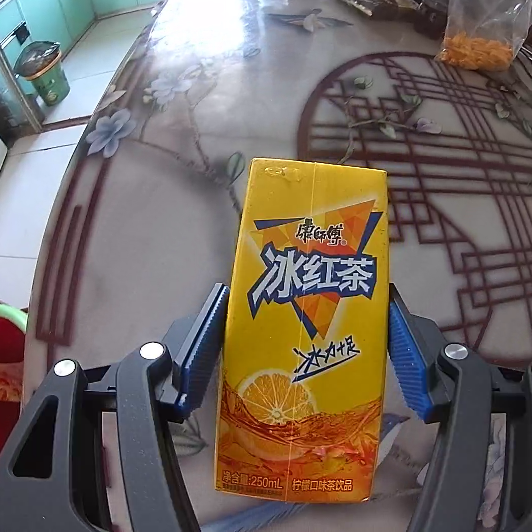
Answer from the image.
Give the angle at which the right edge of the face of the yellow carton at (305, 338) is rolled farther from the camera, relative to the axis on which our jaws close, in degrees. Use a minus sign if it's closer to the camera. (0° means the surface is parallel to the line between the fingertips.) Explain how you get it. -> Normal (right, down, forward): (-0.08, -0.22, -0.97)
Line between the fingertips: (0.99, 0.01, -0.11)
Result: 1
